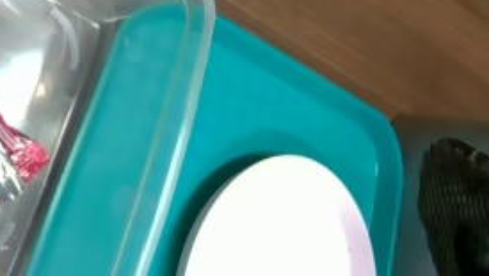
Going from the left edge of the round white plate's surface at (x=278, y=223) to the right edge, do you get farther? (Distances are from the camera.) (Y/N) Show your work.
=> Normal (right, down, forward): [0.66, 0.05, -0.75]
Result: Y
